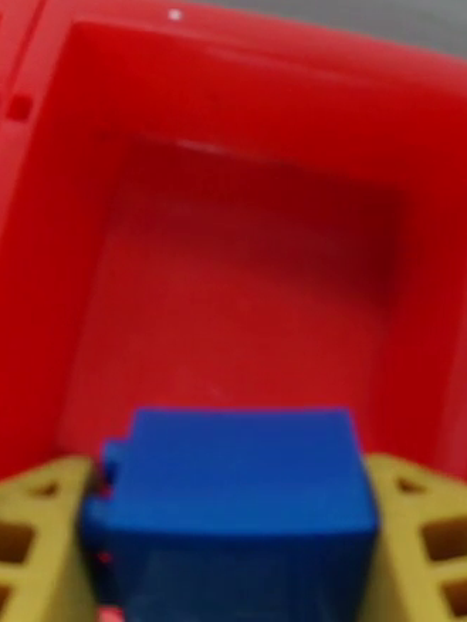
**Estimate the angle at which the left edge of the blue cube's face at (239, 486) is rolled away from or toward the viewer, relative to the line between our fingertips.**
1 deg toward.

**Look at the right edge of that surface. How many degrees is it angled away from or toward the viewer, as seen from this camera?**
1 deg away.

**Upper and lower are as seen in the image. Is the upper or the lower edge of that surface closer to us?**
Lower.

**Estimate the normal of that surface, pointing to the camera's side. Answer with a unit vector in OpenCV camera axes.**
[0.00, -0.91, -0.42]

